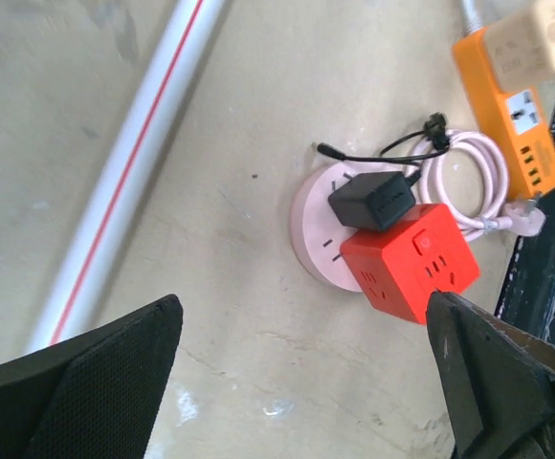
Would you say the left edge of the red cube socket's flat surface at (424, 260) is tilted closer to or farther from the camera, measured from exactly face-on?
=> closer
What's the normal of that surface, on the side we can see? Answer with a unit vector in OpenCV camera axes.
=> [0.28, -0.02, -0.96]
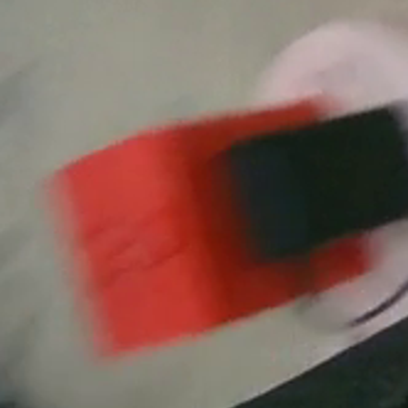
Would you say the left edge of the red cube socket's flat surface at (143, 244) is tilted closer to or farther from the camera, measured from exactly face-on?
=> farther
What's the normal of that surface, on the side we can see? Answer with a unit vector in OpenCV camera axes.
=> [-0.82, 0.20, -0.53]
